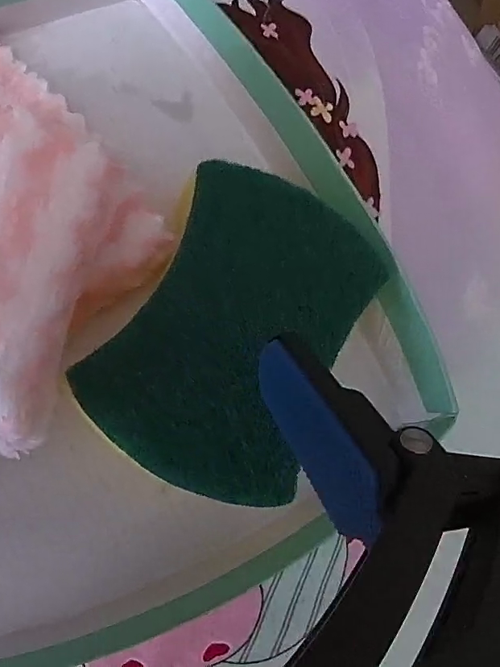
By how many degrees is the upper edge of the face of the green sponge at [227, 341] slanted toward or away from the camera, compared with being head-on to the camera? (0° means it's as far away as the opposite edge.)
away by 8°
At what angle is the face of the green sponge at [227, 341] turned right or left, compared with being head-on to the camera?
right by 18°
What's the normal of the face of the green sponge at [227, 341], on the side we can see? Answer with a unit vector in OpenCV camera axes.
x=0.35, y=-0.16, z=-0.92
